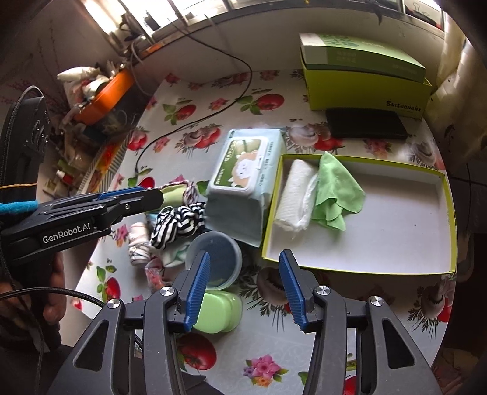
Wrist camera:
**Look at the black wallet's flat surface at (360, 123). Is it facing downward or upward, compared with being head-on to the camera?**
up

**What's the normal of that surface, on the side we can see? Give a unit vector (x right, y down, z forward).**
x=-0.33, y=-0.42, z=-0.84

